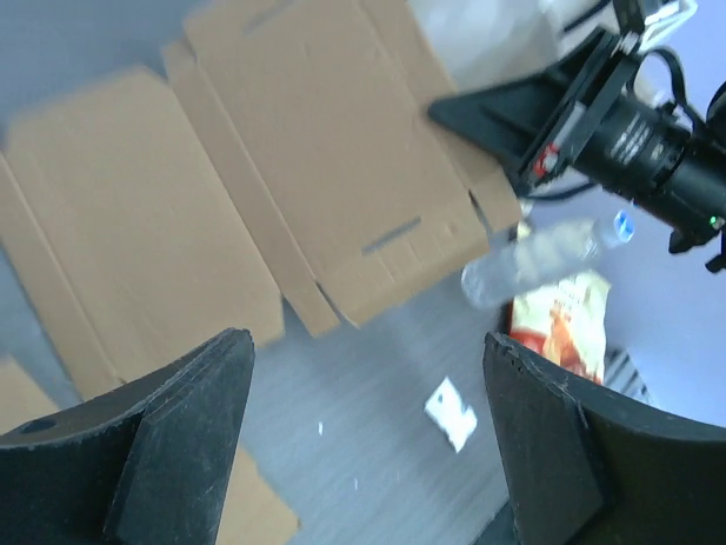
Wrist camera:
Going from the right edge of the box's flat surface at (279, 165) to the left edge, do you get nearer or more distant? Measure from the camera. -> More distant.
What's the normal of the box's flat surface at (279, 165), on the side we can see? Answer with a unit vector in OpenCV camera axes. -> x=-0.16, y=0.00, z=-0.99
